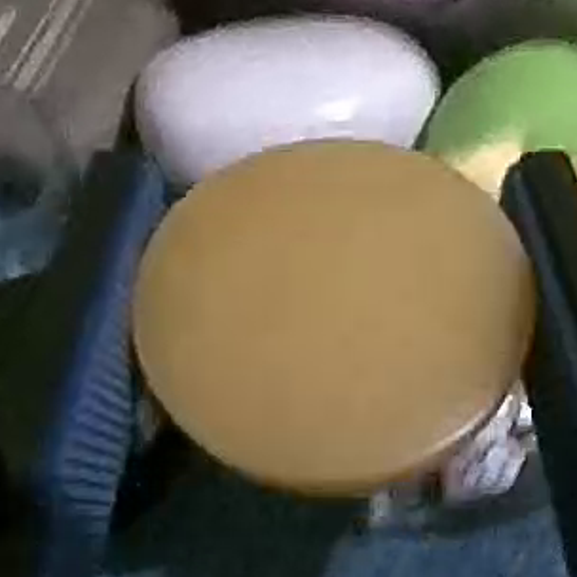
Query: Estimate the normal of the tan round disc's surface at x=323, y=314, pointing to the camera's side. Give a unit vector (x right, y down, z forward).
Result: [-0.05, -0.46, -0.89]
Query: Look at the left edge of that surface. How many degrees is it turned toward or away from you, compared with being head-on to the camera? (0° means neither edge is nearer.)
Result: 2° away from me
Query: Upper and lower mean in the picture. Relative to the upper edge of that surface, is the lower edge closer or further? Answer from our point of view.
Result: closer
